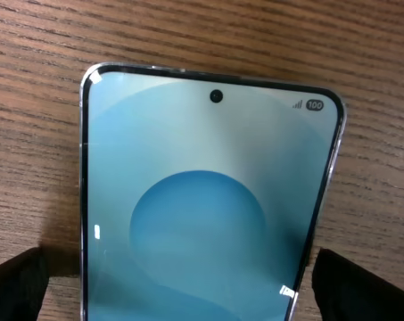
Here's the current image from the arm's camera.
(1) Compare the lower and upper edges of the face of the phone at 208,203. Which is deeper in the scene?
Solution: Lower.
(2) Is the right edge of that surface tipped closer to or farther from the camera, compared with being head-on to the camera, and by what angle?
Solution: Farther by 7°.
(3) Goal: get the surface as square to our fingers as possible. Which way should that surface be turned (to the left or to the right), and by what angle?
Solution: Turn it left by 2°.
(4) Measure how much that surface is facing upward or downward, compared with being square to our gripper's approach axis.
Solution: Up by 10°.
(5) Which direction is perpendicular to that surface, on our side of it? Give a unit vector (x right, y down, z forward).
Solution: (0.09, 0.28, -0.96)
